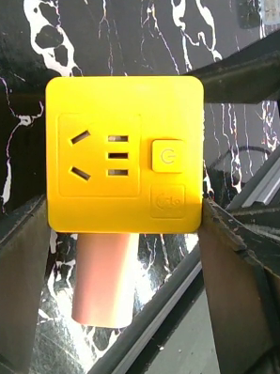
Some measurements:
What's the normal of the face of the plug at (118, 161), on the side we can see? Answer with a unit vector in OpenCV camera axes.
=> [0.00, 0.13, -0.99]
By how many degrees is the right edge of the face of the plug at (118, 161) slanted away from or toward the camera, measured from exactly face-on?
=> Toward by 3 degrees
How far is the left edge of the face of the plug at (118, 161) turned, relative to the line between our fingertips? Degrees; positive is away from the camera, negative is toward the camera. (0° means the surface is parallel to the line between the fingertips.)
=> 2
